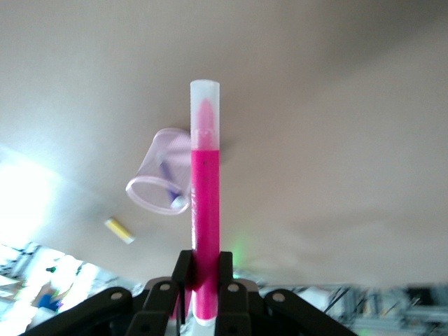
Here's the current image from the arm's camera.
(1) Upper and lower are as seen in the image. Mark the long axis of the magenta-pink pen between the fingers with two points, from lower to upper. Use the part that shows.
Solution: column 207, row 325 and column 204, row 80
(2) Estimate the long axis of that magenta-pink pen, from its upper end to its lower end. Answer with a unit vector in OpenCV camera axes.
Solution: (0.01, 1.00, 0.01)
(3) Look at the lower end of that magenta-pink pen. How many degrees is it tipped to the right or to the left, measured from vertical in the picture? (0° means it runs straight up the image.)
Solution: Right by 1°.
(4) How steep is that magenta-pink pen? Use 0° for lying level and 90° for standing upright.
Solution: 50°.
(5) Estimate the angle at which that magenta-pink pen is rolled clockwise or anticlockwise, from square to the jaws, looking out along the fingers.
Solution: 0°.
